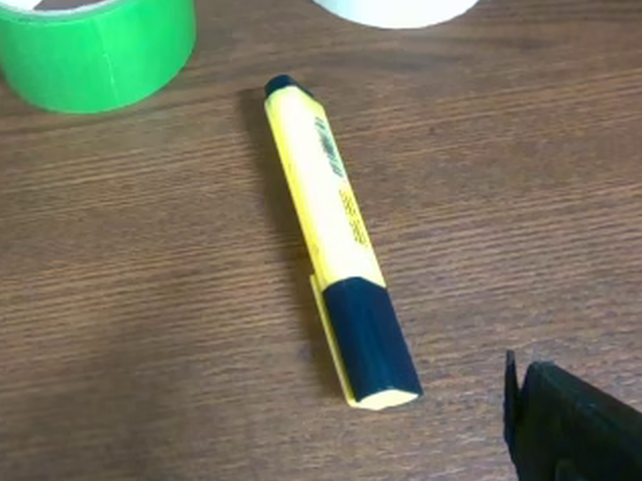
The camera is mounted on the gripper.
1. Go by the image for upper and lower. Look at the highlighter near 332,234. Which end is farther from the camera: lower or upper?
the upper end
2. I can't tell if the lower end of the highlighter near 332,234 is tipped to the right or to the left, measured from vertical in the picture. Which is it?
to the right
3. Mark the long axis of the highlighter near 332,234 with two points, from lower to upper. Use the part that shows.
384,408 and 284,74
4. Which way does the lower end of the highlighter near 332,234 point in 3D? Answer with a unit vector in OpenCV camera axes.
[0.23, 0.86, -0.46]
